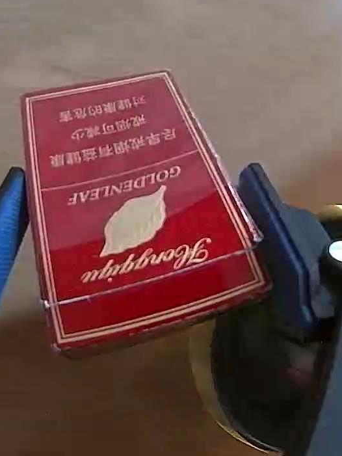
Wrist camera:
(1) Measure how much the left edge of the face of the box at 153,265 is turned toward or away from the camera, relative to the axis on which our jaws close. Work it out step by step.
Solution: Normal (right, down, forward): (0.10, -0.45, -0.89)
Line between the fingertips: (1.00, -0.01, 0.09)
Result: 2 degrees toward
